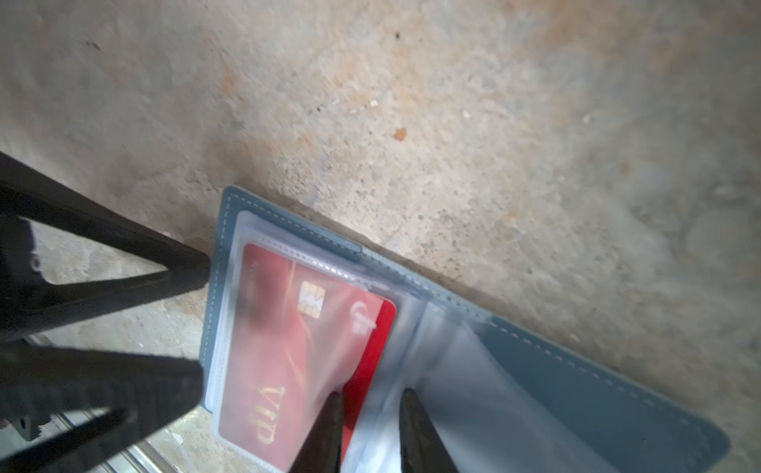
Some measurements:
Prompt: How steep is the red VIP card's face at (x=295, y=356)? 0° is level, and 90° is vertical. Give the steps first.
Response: Normal (right, down, forward): [-0.24, 0.15, -0.96]
Up: [-0.29, 0.15, -0.95]
Result: 3°

